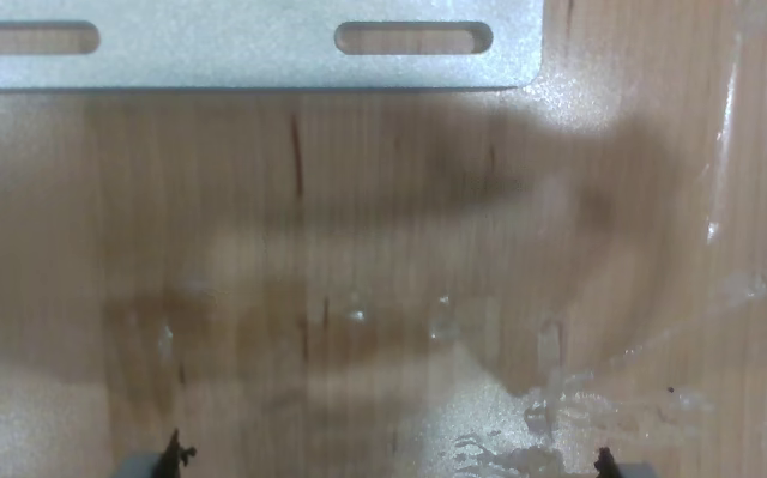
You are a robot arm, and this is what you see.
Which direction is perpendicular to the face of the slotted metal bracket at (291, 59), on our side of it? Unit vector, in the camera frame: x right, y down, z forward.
[0.07, 0.18, -0.98]
